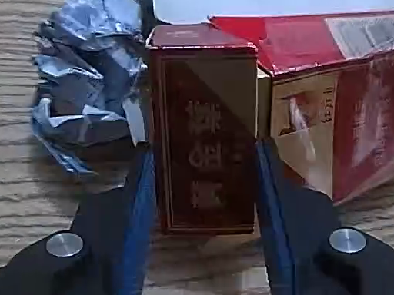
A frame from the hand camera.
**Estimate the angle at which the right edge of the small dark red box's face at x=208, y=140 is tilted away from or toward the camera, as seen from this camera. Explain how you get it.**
Normal (right, down, forward): x=0.01, y=0.42, z=-0.91
Result: 2° away from the camera

